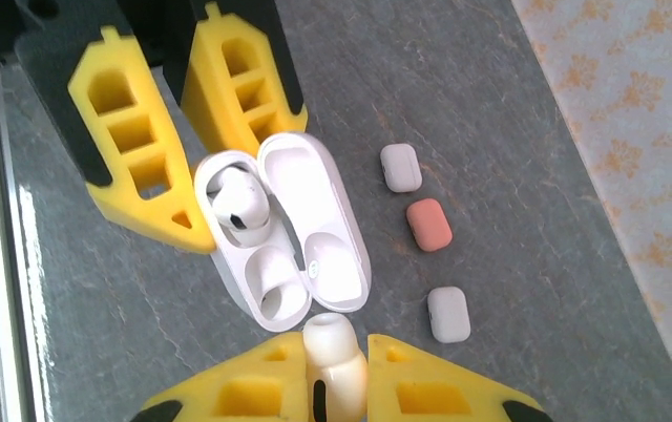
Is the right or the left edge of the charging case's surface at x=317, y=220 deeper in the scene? the left edge
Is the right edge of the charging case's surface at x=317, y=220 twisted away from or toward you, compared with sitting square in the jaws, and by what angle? toward me by 19°
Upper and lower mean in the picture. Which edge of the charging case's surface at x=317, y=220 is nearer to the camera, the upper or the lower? the upper edge
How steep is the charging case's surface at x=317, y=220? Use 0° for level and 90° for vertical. 56°
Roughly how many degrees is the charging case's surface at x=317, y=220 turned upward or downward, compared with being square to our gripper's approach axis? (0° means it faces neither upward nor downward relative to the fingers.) upward by 1°
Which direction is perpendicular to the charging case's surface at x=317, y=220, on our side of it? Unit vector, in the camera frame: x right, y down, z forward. (-0.34, 0.42, -0.84)
